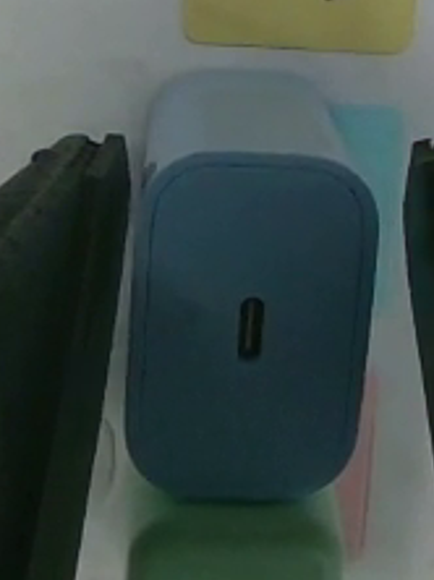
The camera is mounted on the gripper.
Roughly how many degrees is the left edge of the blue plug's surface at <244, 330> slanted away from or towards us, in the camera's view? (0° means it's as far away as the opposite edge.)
Towards us by 2°

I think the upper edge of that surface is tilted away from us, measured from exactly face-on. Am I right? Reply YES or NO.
NO

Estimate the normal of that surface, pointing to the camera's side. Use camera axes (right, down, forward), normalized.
(0.00, 0.34, -0.94)

